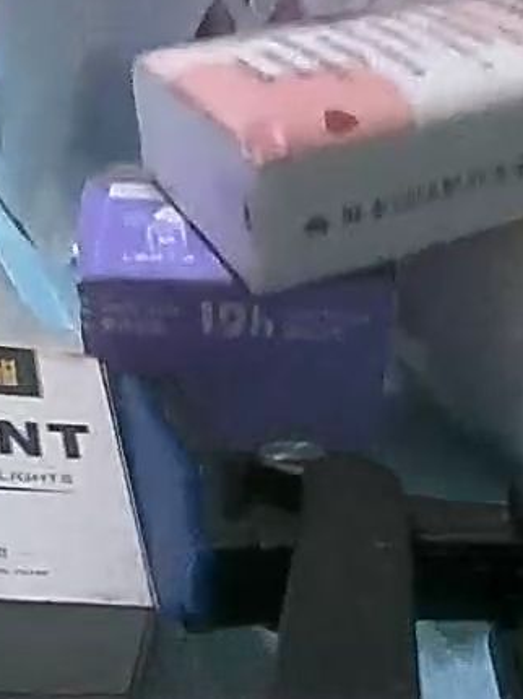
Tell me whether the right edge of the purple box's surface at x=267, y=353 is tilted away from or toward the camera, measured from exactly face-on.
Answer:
away
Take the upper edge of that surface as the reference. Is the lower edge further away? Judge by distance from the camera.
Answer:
yep
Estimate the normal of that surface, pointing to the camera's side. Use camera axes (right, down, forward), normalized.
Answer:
(0.20, 0.38, -0.90)
